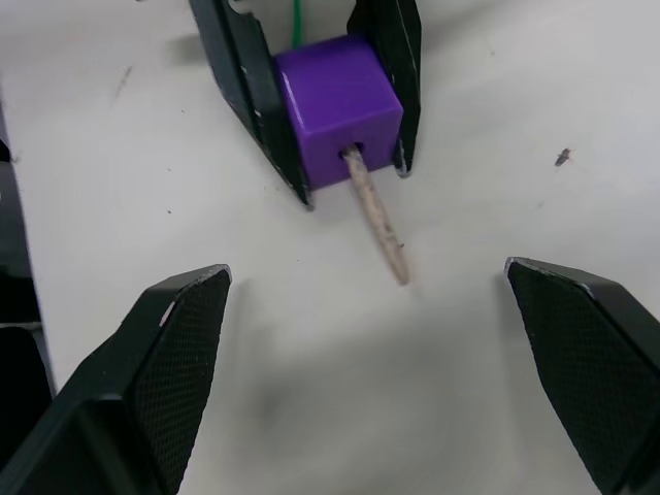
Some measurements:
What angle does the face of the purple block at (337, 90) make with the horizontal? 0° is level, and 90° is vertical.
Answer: 1°
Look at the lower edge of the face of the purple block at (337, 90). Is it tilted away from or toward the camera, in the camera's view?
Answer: Toward the camera
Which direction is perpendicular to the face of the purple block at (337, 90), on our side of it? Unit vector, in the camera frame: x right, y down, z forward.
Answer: (-0.05, -0.33, -0.94)
